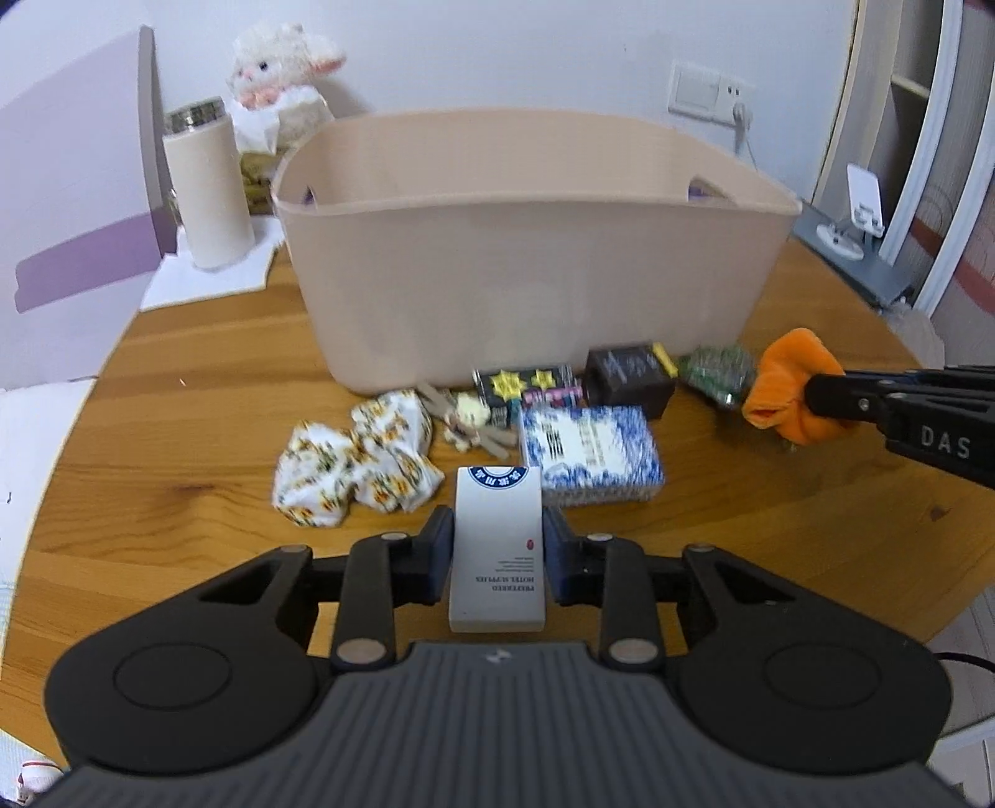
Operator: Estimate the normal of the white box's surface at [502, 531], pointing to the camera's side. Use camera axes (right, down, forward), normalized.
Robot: x=0.01, y=-0.63, z=-0.78
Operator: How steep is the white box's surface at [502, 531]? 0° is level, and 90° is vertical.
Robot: 5°.
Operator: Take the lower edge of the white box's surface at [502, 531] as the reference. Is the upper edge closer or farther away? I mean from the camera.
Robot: Farther away.
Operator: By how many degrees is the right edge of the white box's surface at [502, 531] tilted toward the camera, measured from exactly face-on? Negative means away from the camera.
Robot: -1
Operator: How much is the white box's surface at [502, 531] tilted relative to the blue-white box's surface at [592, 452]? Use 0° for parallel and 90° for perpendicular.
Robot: 4°.
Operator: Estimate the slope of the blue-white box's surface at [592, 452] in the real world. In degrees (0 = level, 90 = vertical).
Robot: 1°.
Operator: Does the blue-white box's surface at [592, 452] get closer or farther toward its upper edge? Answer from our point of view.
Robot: Farther.
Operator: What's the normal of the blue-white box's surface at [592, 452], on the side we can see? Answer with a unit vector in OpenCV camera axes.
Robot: x=0.05, y=-0.67, z=-0.74
